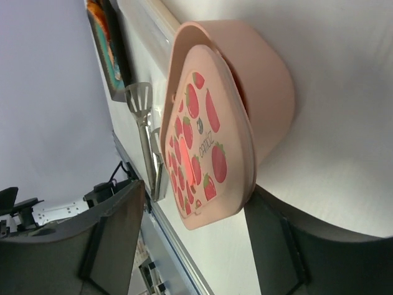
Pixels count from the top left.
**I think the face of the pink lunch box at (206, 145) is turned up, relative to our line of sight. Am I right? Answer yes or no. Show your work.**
Normal (right, down, forward): (-0.92, 0.17, -0.34)
Result: No.

